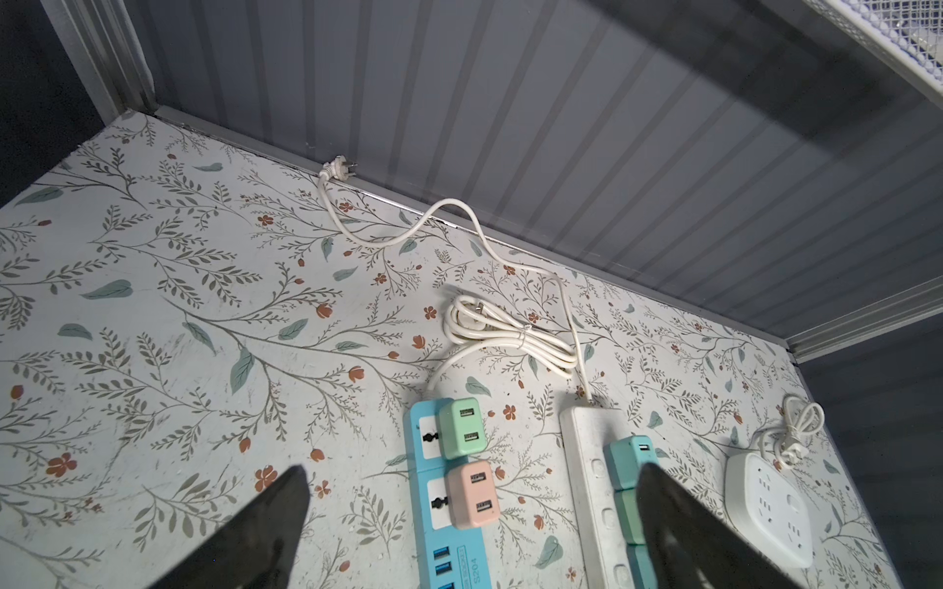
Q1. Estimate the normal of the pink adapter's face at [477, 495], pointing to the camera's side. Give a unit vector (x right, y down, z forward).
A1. x=0.34, y=-0.49, z=-0.80

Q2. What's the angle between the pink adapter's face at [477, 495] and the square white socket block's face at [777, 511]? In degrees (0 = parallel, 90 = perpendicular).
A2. 2°

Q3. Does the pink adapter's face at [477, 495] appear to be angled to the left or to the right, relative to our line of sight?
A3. To the right

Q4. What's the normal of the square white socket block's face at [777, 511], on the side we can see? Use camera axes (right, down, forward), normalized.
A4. x=0.34, y=-0.52, z=-0.78

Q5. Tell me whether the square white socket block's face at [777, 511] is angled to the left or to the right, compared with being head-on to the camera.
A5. To the right

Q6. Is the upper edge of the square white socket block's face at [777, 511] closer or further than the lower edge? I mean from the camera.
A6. Further

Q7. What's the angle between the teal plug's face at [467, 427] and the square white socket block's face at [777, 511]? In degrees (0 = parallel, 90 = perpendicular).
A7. 5°

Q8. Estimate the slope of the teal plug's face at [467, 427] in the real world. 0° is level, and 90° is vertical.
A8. 5°

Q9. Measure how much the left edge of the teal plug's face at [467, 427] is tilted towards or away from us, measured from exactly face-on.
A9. 20° towards us

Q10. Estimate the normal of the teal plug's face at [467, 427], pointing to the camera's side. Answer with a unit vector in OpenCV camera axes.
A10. x=0.35, y=-0.45, z=-0.82

